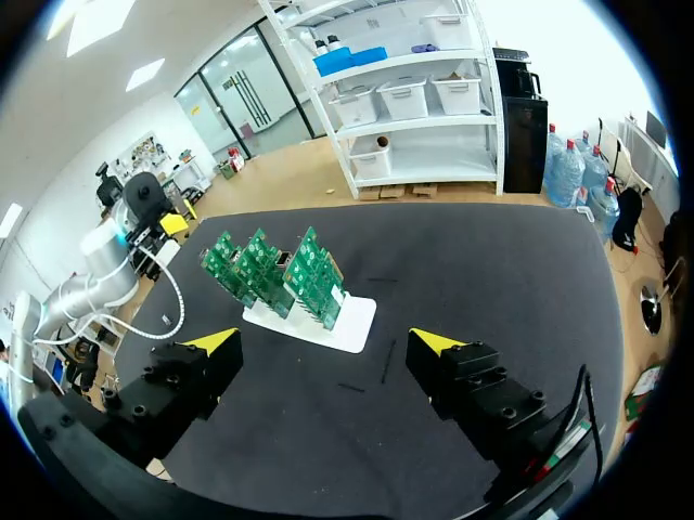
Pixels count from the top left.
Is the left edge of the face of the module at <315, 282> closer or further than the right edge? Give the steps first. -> Normal (right, down, forward): (0.89, 0.06, -0.46)
Result: Closer
